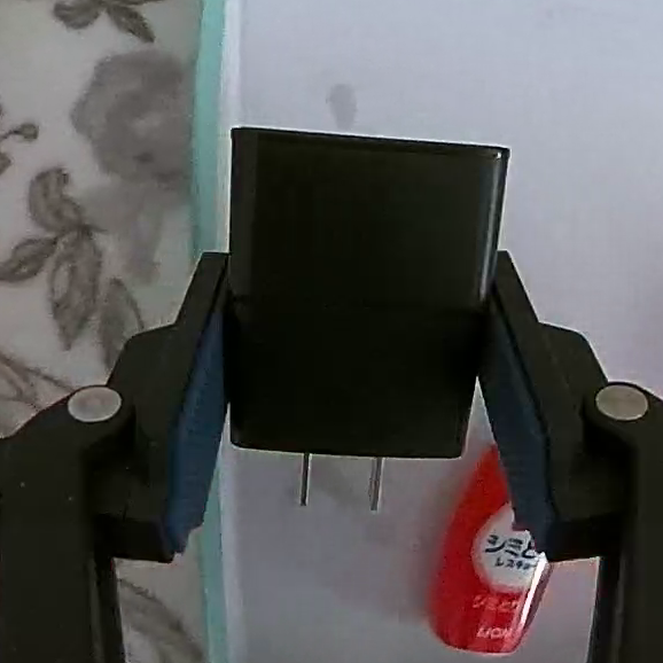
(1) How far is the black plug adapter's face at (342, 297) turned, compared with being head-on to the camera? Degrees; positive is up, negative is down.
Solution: -19
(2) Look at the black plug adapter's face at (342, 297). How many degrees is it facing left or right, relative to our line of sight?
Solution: left by 1 degree
